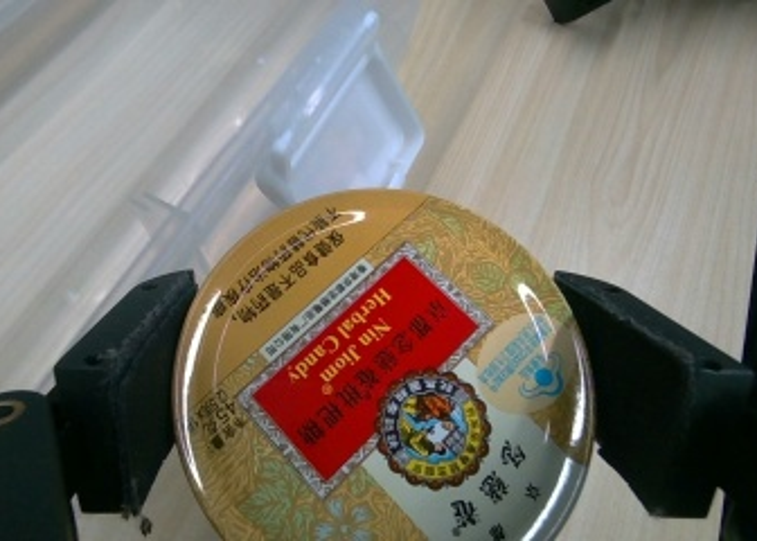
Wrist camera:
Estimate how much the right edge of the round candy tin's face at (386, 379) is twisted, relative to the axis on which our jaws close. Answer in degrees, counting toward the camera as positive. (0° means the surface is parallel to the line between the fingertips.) 0
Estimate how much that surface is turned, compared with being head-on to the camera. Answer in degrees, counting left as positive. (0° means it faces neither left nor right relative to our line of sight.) -7
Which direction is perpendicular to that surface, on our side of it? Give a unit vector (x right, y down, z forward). x=0.10, y=-0.30, z=-0.95
